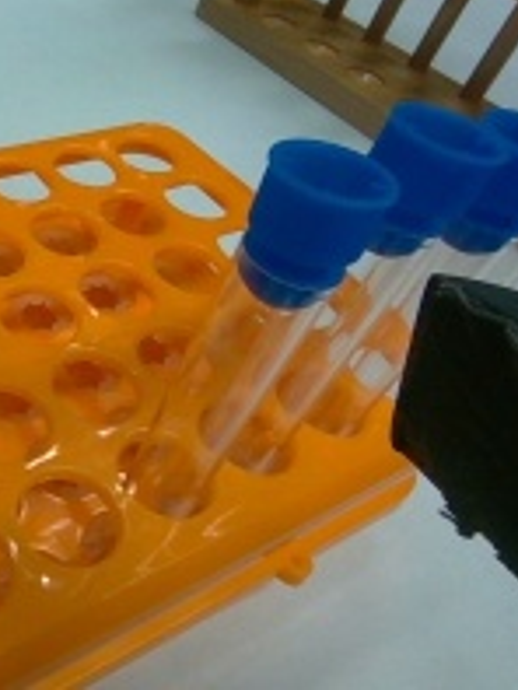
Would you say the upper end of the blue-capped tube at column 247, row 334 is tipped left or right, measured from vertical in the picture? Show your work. Ends: upper column 351, row 152; lower column 147, row 506
Result: Right.
